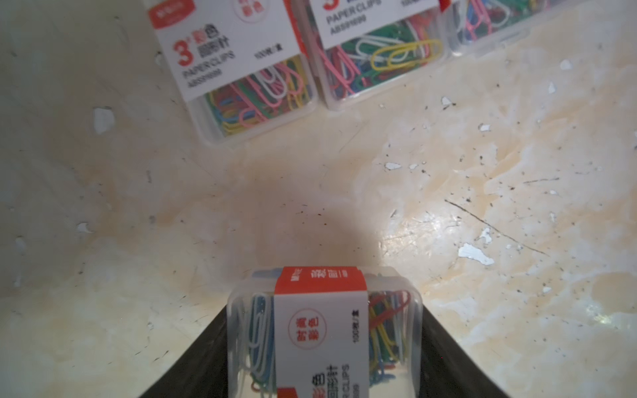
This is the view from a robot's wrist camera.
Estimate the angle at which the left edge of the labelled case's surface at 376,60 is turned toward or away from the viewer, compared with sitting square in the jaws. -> Toward by 4 deg
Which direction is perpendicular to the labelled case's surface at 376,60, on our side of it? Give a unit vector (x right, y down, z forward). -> x=0.06, y=0.38, z=-0.92
